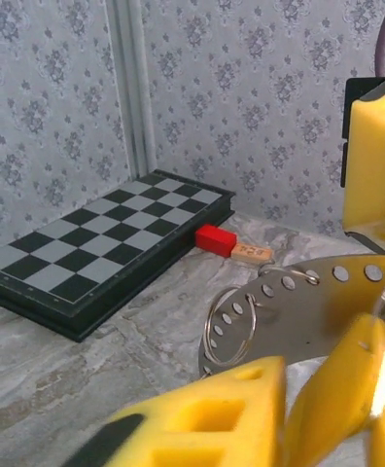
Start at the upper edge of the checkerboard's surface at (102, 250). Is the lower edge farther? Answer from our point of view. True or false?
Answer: false
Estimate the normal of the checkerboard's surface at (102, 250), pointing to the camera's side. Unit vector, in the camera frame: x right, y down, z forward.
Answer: (-0.04, -0.83, -0.56)
